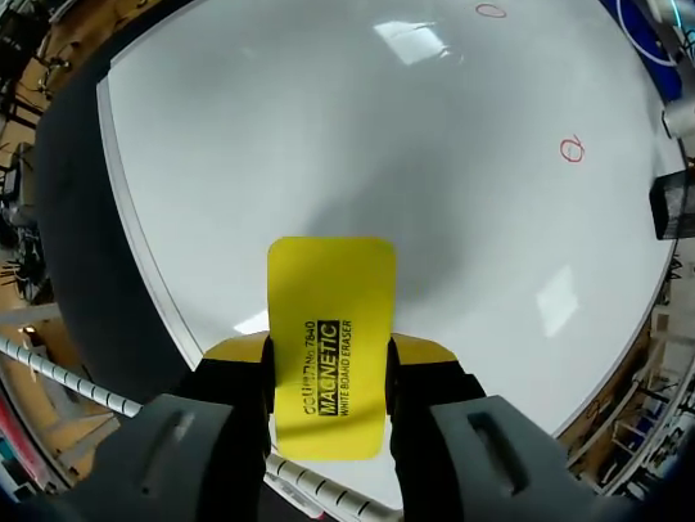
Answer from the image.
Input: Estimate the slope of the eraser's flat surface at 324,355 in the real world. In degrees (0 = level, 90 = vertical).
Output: 3°.
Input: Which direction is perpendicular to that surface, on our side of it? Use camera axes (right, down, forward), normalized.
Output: x=0.09, y=0.03, z=-1.00
